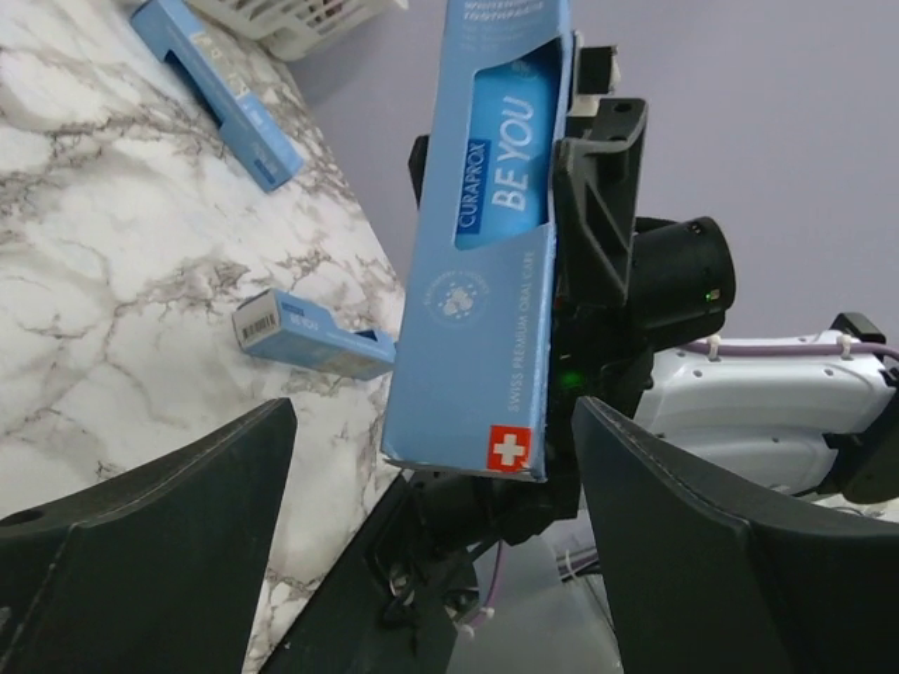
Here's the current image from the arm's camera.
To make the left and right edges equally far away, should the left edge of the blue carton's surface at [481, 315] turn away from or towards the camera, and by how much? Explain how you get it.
Normal (right, down, forward): (-0.22, -0.34, -0.91)
Result: Turn it 10° towards the camera.

